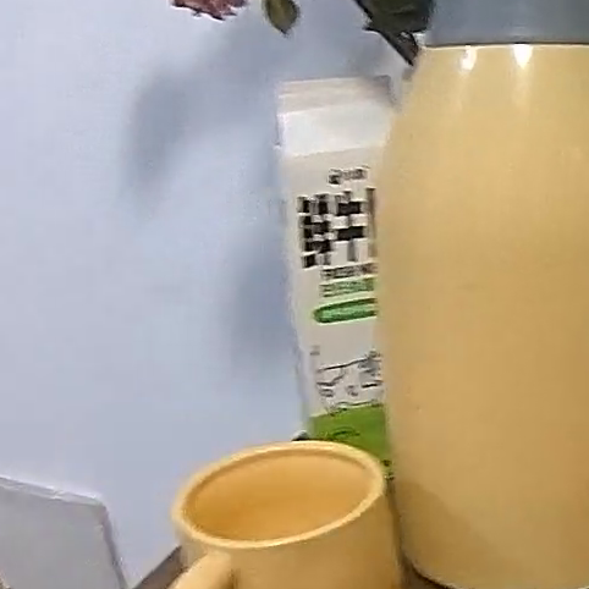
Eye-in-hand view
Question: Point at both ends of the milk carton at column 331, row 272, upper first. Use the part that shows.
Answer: column 330, row 77 and column 347, row 466

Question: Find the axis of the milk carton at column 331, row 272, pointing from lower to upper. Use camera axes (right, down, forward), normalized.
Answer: x=-0.08, y=-0.98, z=-0.19

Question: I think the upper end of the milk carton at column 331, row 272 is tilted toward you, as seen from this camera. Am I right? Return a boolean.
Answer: true

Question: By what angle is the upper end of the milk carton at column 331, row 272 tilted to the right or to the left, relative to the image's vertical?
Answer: 3 degrees left

